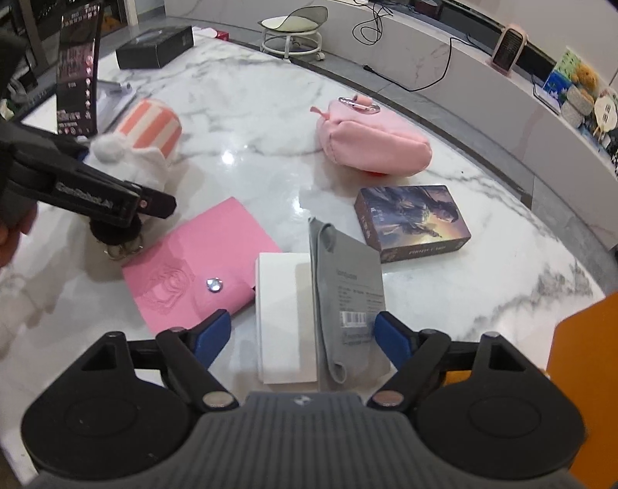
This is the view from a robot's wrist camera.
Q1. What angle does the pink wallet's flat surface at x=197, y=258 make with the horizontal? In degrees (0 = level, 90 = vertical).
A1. 2°

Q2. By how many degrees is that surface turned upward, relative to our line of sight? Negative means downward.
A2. 30

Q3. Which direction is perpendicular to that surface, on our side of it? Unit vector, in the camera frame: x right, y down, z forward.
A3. (0.08, -0.52, -0.85)

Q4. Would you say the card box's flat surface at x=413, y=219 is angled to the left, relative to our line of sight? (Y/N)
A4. N

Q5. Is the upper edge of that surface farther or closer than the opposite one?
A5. Farther

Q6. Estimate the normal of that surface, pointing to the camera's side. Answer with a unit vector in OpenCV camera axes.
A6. (0.10, -0.49, -0.87)

